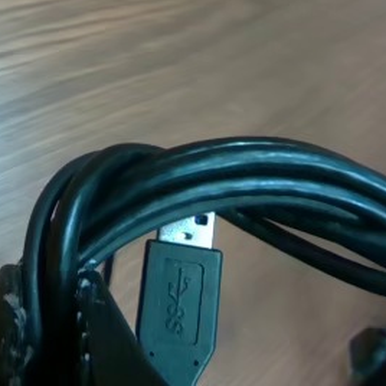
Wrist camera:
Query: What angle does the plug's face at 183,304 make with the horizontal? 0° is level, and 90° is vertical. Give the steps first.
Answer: Normal (right, down, forward): [0.26, -0.04, -0.96]
Up: [0.59, -0.15, -0.79]
Result: 22°.
